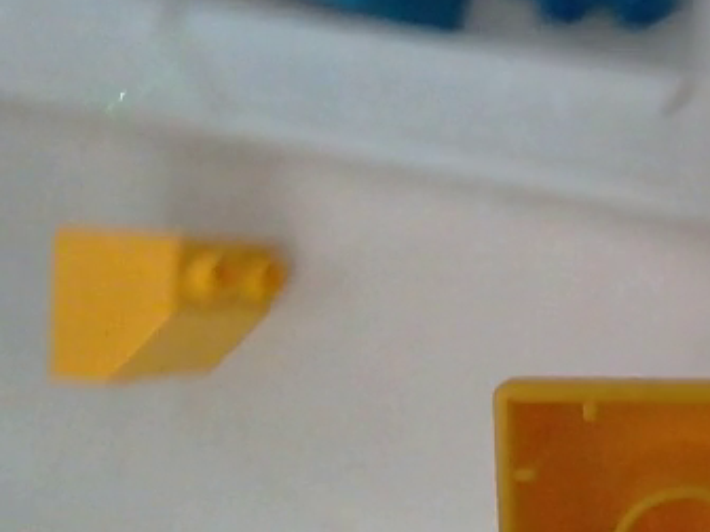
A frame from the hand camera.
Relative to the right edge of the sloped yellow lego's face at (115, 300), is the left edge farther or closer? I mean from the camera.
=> farther
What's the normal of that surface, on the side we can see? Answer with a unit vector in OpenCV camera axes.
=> [-0.50, -0.02, -0.86]
